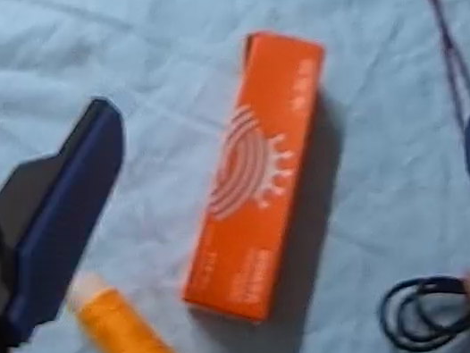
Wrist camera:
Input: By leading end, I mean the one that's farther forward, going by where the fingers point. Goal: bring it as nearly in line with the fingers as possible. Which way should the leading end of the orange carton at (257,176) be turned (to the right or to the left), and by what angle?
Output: Turn it 15° to the left.
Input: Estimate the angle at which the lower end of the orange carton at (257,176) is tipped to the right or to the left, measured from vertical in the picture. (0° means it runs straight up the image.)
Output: 14° to the left.
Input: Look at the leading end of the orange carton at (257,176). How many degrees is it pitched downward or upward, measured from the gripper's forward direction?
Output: 37° upward.
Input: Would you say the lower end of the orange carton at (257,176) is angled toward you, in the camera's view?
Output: Yes.
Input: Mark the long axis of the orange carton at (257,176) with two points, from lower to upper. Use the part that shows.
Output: (223,314) and (292,37)
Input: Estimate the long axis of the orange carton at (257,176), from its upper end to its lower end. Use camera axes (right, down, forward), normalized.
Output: (-0.25, 0.93, -0.27)
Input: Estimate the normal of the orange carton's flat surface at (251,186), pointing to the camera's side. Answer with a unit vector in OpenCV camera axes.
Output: (-0.01, -0.28, -0.96)
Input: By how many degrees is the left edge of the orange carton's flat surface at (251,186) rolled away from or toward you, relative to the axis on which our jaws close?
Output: 4° toward me.
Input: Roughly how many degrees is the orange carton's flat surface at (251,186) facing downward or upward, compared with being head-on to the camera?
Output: 15° upward.
